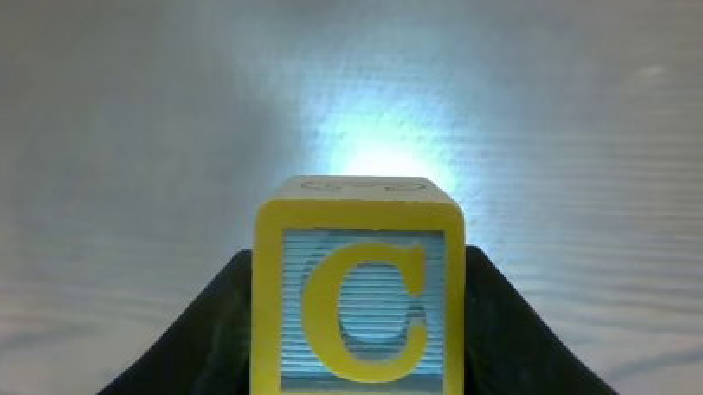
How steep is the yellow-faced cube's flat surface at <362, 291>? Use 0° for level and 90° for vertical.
32°
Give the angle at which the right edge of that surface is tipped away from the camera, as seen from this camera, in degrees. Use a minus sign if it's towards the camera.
2
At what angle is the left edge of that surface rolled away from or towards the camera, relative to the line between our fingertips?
0°
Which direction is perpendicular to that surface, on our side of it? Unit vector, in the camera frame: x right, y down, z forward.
[0.01, 0.03, -1.00]
